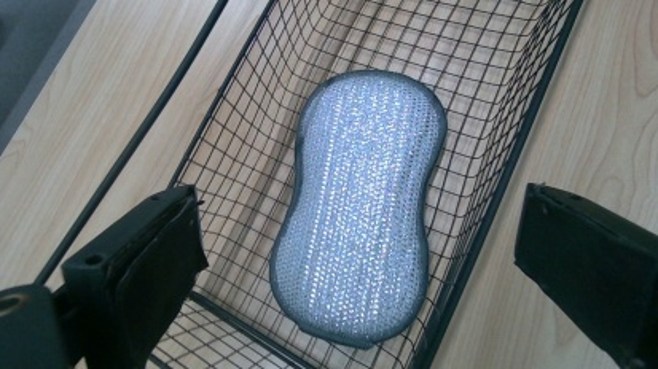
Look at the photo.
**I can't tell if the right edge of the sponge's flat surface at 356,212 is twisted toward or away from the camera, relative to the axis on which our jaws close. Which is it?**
Toward the camera.

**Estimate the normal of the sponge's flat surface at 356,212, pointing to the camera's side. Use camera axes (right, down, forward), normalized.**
(-0.16, -0.19, -0.97)

